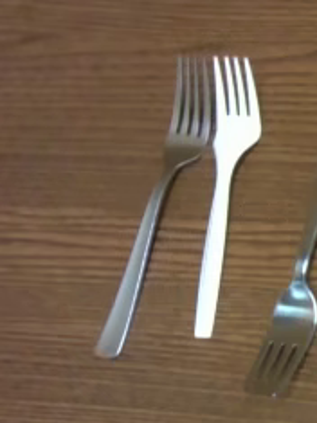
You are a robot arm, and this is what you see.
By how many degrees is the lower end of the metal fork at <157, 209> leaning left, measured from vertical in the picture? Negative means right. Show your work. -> Ends: lower <103, 357>; upper <209, 64>
Result: 20
